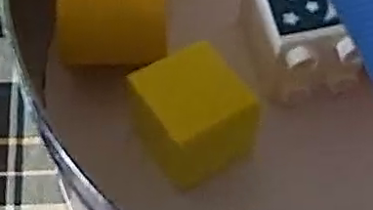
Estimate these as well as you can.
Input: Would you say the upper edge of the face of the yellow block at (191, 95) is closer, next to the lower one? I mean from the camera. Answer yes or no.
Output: No
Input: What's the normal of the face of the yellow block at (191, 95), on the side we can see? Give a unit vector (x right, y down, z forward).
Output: x=0.02, y=-0.53, z=-0.85
